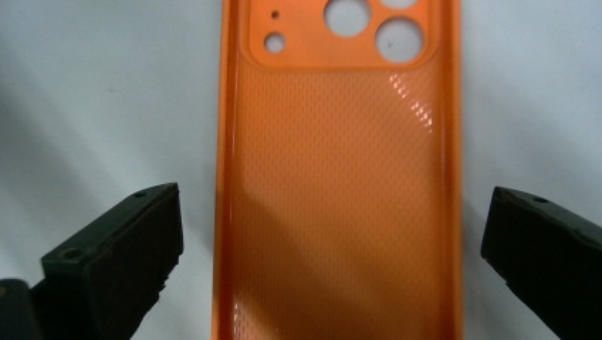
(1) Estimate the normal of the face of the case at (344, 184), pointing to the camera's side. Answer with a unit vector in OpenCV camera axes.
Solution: [-0.09, -0.09, -0.99]
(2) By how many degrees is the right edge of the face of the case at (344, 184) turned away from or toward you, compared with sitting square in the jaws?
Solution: Toward by 6 deg
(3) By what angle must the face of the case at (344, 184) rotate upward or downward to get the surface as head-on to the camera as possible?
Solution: Turn it down by 2 deg
